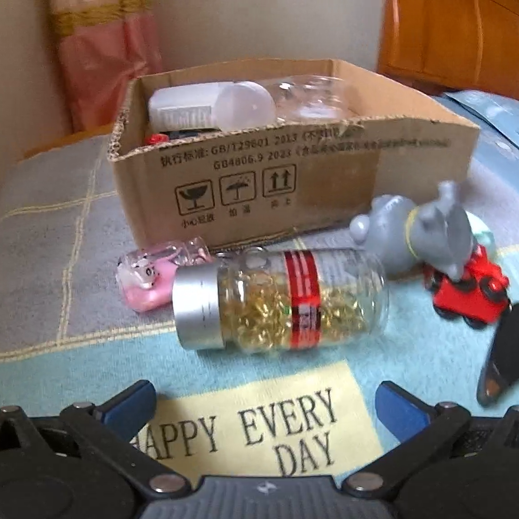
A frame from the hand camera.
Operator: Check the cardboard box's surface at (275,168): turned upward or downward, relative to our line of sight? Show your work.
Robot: Normal (right, down, forward): [0.30, 0.65, -0.70]
Result: Down
